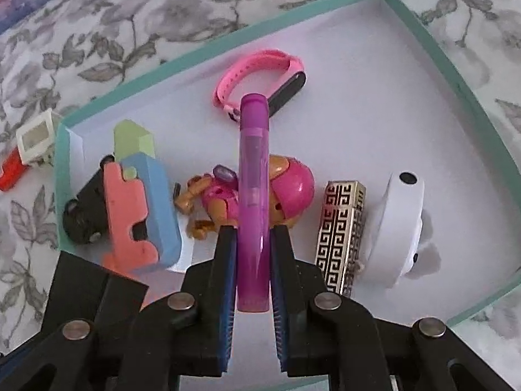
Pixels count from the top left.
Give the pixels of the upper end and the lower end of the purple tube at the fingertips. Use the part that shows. [254, 93] and [252, 311]
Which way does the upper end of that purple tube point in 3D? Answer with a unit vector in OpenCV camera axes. x=0.00, y=-0.96, z=0.27
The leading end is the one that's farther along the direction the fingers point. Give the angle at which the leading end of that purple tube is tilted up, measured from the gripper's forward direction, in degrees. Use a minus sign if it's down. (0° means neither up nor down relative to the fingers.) 51
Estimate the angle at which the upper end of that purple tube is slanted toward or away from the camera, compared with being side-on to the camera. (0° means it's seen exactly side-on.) 16 degrees away from the camera
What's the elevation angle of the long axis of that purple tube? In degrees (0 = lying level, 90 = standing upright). 1 degree
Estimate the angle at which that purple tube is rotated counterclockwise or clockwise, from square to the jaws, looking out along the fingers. 1 degree clockwise
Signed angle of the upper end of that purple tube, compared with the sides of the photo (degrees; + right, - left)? 1
